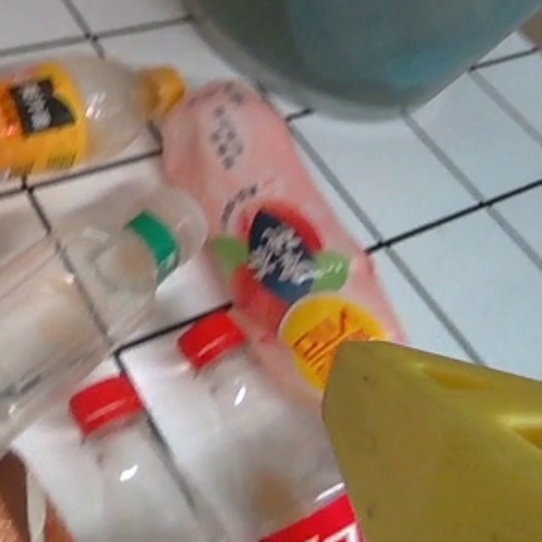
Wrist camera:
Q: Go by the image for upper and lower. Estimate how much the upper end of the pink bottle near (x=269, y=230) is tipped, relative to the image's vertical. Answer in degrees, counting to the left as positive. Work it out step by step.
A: Ends: upper (x=198, y=89); lower (x=349, y=388)
Result: 27
